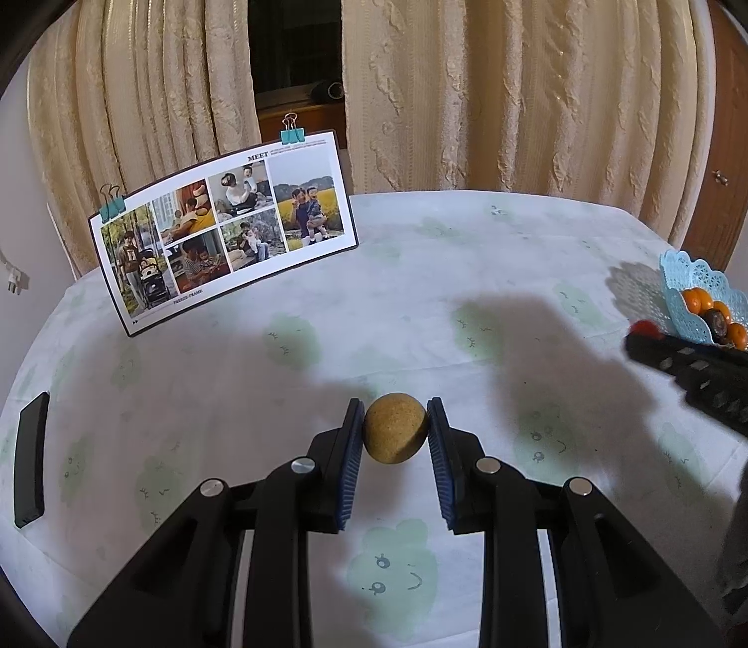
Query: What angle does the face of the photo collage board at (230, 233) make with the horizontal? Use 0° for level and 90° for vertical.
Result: 72 deg
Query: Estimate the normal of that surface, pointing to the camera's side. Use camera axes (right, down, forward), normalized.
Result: (0.43, 0.32, -0.84)
